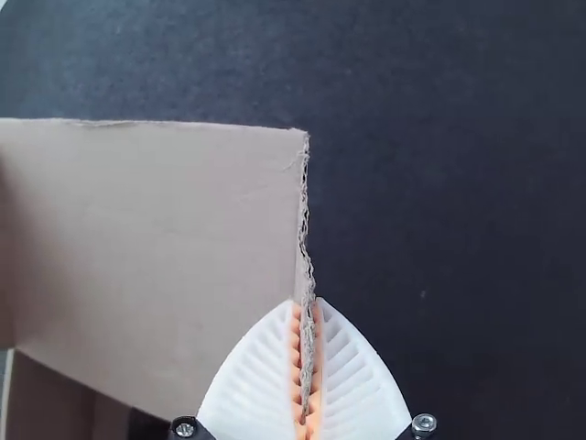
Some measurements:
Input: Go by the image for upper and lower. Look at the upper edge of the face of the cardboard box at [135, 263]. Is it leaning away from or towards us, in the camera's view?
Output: towards us
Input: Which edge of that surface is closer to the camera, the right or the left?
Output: the right edge
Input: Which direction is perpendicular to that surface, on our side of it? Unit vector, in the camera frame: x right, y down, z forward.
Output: [-0.33, 0.14, -0.93]
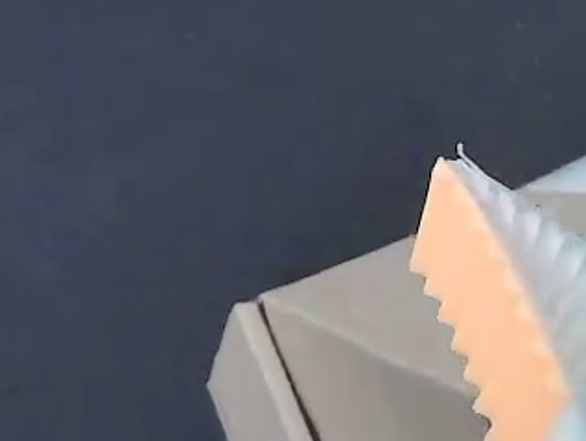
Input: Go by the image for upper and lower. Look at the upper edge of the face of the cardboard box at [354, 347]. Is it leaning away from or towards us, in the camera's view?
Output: away from us
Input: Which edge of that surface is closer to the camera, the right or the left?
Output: the left edge
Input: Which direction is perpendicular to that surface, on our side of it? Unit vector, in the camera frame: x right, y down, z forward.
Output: [0.14, -0.41, -0.90]
